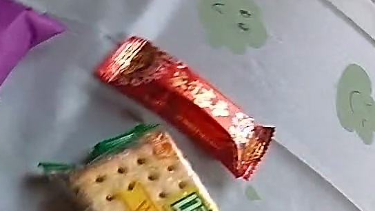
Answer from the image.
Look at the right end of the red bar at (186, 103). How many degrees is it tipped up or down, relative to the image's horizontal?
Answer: 37° down
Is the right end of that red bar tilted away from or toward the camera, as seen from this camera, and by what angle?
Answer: 4° toward
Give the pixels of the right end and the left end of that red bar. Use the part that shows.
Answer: (260, 164) and (108, 49)
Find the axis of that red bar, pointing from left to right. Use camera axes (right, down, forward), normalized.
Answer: x=0.81, y=0.59, z=-0.07
